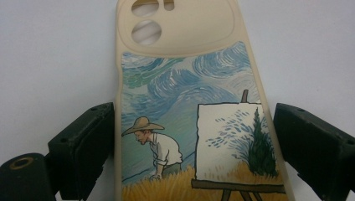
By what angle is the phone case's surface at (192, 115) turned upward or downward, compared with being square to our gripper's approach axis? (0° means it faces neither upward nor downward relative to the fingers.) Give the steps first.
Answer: Normal (right, down, forward): x=-0.01, y=-0.36, z=-0.93
Fingers: x=0.00, y=-0.30, z=0.95
Result: 39 deg up
